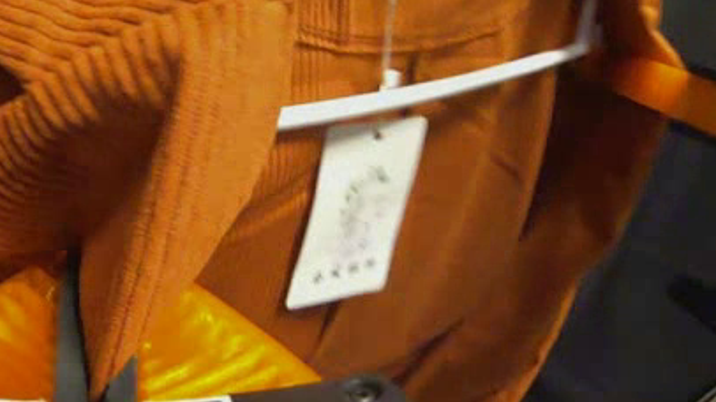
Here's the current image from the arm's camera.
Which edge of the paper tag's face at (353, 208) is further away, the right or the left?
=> the right edge
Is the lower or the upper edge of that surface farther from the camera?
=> the lower edge
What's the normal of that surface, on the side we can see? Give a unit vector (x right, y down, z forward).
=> (0.64, 0.42, -0.64)
